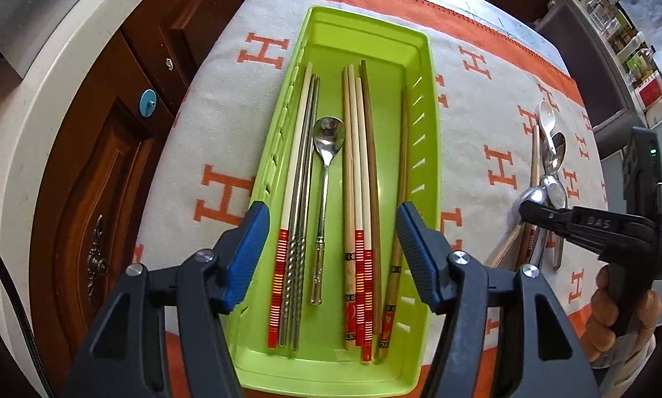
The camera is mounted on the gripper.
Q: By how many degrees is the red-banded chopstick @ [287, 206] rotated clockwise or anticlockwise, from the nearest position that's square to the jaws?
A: clockwise by 6 degrees
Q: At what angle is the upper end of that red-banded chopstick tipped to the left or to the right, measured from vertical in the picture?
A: right by 7 degrees
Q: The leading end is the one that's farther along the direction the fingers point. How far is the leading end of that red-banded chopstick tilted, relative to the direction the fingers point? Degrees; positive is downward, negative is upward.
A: -49
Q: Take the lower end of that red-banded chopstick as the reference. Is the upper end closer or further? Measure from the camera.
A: further
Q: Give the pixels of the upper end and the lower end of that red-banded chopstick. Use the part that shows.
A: [309, 63] and [272, 348]
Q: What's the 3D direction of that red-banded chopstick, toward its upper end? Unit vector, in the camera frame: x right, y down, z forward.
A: [0.08, -0.97, 0.23]
